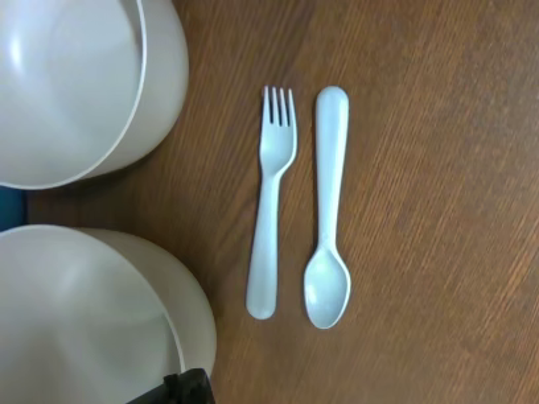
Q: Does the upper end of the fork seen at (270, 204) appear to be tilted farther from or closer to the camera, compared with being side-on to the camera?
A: Closer
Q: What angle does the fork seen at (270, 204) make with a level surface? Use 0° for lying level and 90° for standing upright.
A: 1 deg
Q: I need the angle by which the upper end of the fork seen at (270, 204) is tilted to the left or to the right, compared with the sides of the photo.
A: 7 deg right
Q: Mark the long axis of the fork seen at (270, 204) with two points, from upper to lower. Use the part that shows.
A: (284, 89) and (256, 318)
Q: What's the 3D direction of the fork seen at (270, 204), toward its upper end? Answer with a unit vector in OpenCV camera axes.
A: x=0.13, y=-0.98, z=-0.14
